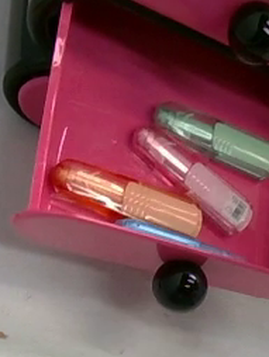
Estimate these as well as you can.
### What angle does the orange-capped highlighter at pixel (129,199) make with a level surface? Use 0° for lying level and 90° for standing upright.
2°.

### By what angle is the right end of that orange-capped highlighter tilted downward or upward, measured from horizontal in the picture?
17° down.

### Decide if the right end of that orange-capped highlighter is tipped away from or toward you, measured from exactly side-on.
Away.

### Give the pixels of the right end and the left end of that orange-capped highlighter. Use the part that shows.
(202,221) and (50,174)

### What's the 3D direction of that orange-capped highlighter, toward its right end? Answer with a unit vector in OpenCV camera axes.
(0.93, 0.28, 0.25)

